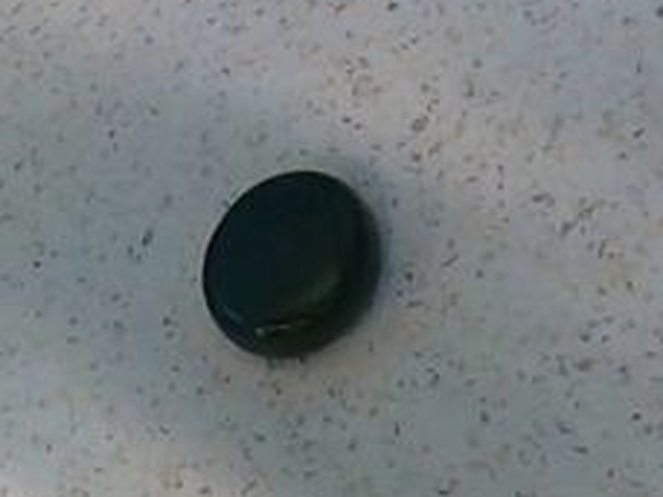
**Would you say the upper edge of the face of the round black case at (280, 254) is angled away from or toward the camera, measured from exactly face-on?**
Away.

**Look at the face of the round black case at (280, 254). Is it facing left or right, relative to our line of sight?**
Left.

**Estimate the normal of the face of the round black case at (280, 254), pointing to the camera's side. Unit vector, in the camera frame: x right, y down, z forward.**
[-0.37, -0.45, -0.81]

